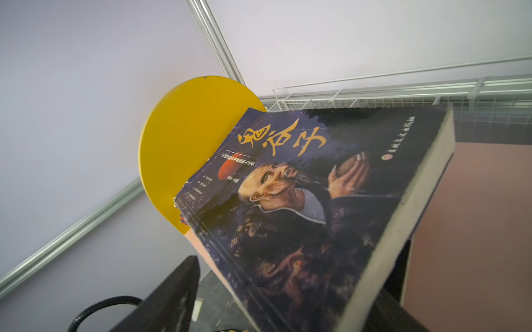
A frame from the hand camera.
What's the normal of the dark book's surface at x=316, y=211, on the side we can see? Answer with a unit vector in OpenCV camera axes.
[-0.55, -0.67, -0.51]
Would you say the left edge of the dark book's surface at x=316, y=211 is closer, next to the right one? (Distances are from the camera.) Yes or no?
no
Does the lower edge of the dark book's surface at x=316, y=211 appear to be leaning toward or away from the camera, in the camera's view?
toward
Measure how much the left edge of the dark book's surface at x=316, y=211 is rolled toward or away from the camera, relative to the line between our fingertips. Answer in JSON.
{"direction": "away", "degrees": 33}
